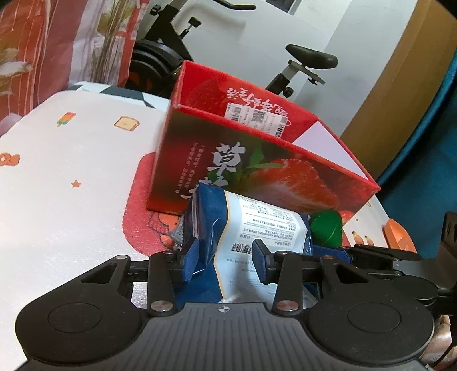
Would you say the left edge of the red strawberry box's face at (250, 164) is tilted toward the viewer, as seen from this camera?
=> Yes
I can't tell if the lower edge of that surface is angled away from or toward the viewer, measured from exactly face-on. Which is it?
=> Away from the viewer
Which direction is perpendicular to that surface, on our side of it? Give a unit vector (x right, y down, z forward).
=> (0.14, 0.67, -0.73)
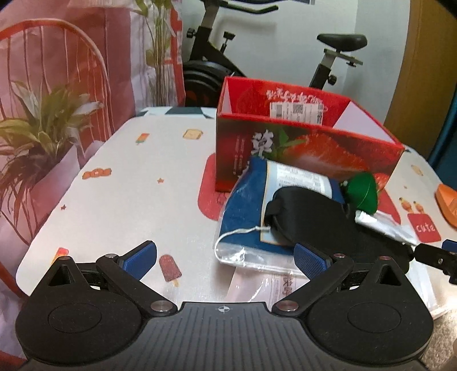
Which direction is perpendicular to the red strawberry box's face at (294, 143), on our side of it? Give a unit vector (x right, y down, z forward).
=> (-0.05, 0.65, -0.76)
